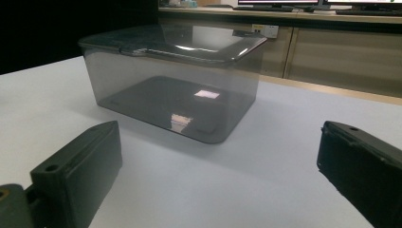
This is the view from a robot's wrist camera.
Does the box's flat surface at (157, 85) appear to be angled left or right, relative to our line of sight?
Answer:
left
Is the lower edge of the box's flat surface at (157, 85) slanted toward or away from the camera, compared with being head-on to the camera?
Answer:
away from the camera
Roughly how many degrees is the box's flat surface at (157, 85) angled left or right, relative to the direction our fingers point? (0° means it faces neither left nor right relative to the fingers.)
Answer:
left by 30 deg
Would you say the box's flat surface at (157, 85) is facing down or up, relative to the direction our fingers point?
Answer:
down
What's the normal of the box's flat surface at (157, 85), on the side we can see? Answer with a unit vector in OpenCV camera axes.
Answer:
x=-0.49, y=0.44, z=-0.75
